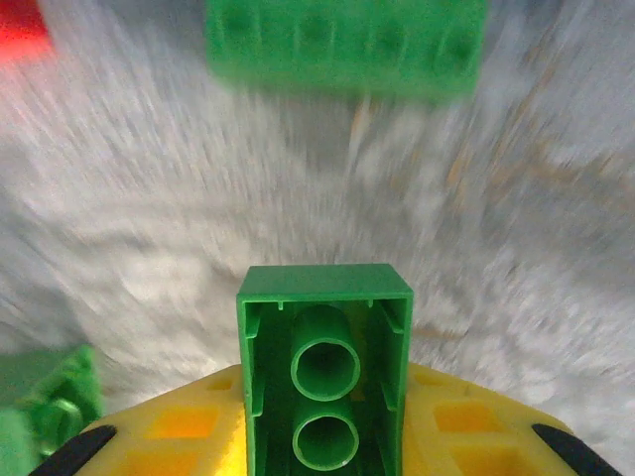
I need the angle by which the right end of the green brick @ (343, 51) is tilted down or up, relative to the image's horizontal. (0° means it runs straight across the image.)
Down by 3°.
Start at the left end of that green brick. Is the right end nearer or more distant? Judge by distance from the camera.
More distant.
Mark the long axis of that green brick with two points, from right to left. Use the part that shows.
(481, 59) and (207, 45)
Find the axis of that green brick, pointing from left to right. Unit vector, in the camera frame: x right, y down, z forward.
[0.99, -0.01, 0.11]
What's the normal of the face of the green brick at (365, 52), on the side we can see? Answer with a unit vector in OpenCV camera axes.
[0.12, 0.20, -0.97]
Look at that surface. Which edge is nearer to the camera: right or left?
Left.
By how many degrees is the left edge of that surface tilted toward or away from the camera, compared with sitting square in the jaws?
Toward by 7°.
